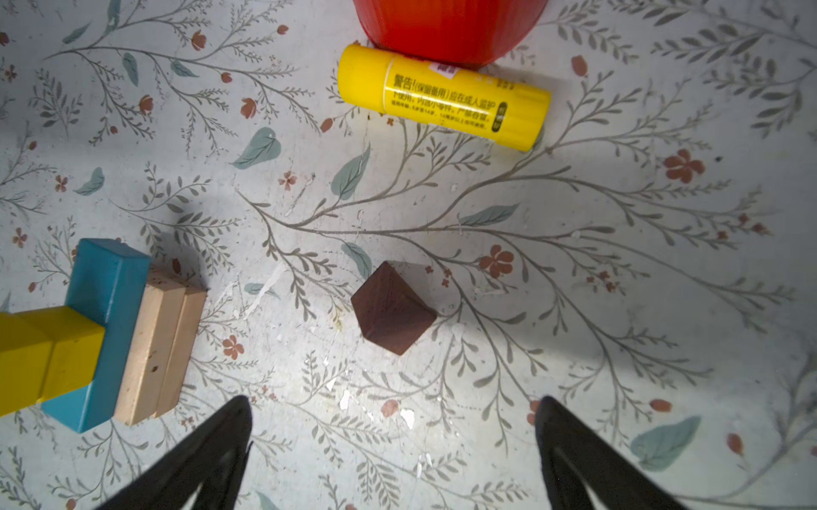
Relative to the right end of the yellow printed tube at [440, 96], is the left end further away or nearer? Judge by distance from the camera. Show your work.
Ends: left [338, 70]; right [543, 123]
Axis, right to left (right, down, forward): (-0.94, -0.32, 0.12)
Result: further away
